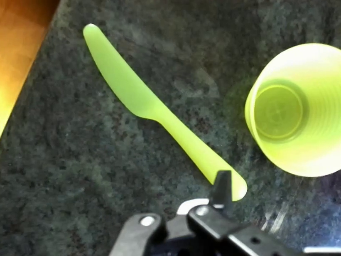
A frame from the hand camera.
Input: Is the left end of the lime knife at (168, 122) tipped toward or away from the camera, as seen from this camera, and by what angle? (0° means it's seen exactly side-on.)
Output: 3° away
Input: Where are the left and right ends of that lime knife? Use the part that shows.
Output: (75, 34) and (244, 195)
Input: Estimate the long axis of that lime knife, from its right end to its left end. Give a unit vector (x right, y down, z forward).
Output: x=-0.71, y=-0.70, z=0.03
